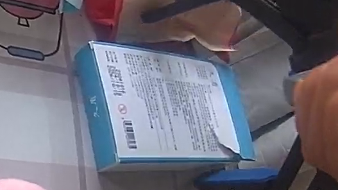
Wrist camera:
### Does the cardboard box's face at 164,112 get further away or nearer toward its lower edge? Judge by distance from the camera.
nearer

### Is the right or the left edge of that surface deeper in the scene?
right

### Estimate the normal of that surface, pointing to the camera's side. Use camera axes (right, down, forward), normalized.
(0.67, -0.37, -0.64)

